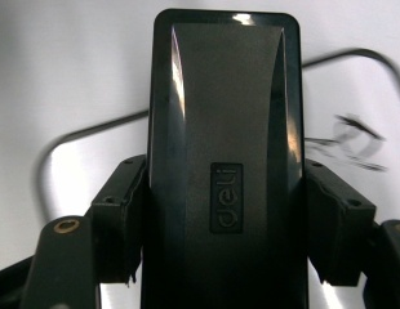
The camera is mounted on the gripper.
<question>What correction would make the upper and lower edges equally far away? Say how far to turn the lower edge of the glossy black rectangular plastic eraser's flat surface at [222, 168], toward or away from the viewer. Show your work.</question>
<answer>Normal (right, down, forward): [0.02, -0.12, -0.99]
Result: turn it 4° away from the viewer</answer>
